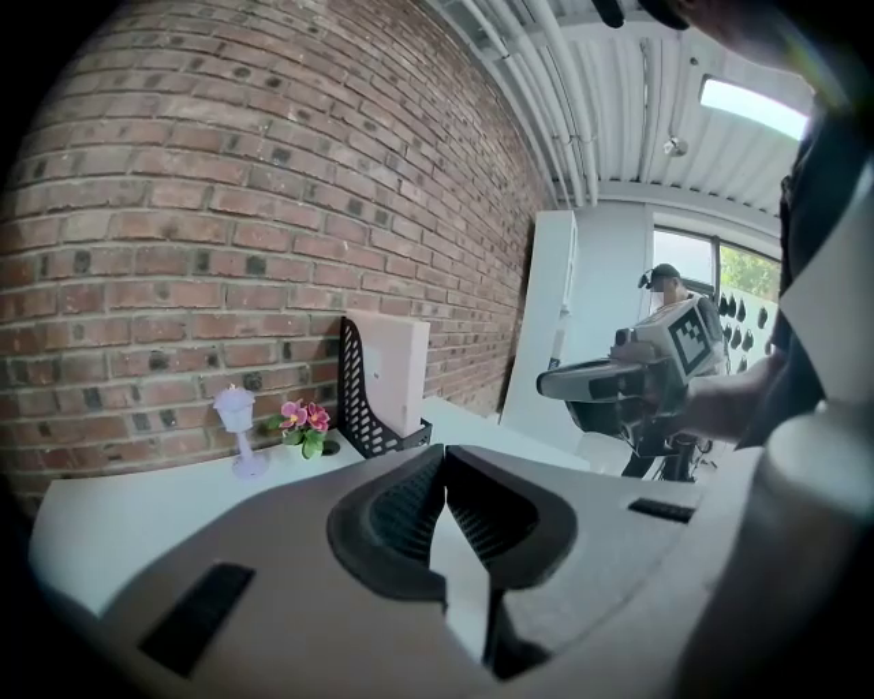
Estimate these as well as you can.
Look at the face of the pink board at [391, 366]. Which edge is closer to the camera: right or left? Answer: right
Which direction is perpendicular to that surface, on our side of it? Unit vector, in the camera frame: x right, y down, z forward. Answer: (-0.61, 0.05, -0.79)
